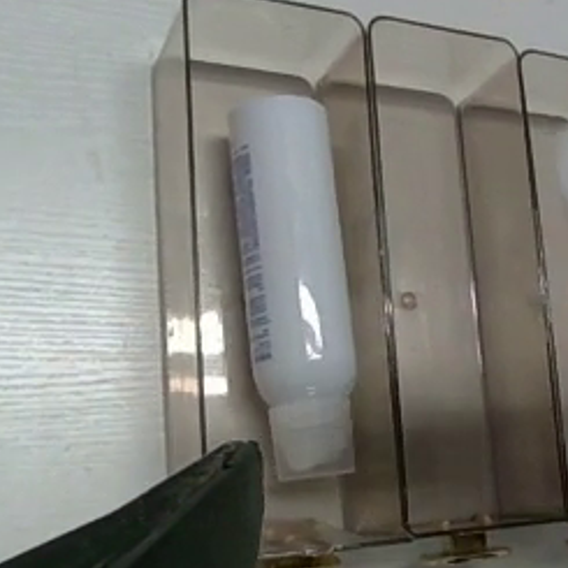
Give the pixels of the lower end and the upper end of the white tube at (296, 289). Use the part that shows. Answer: (319, 476) and (273, 96)
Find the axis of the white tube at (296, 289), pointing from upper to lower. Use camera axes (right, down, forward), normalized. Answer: [0.11, 0.97, -0.20]
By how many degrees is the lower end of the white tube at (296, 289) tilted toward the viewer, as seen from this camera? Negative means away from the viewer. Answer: 11
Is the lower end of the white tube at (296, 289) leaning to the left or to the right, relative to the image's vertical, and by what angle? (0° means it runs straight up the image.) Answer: To the right by 7°.
